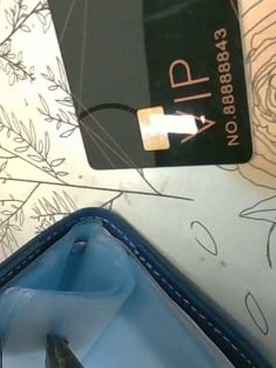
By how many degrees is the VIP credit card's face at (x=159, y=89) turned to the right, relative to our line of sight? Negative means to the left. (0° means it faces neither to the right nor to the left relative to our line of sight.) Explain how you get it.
Normal (right, down, forward): (-0.62, 0.34, -0.71)
Result: -37
